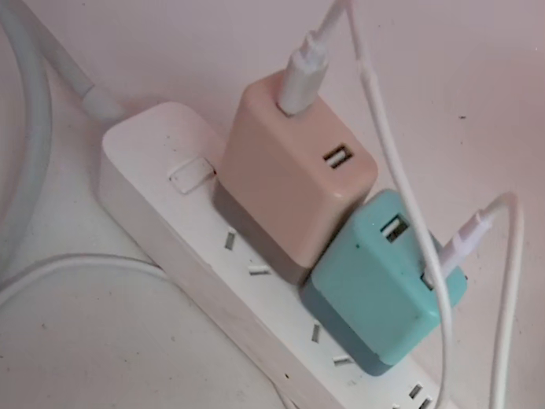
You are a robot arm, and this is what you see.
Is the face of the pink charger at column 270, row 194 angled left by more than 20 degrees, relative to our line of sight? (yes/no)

yes

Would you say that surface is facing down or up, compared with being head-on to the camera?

down

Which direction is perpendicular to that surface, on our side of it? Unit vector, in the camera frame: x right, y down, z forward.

[-0.62, 0.37, -0.69]

